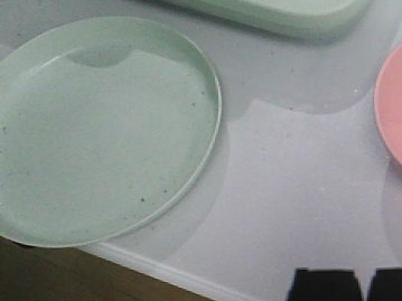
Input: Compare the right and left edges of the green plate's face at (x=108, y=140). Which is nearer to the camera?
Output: right
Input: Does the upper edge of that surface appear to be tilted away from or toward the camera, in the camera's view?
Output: away
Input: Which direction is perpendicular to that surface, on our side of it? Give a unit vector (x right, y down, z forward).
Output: [-0.29, -0.44, -0.85]
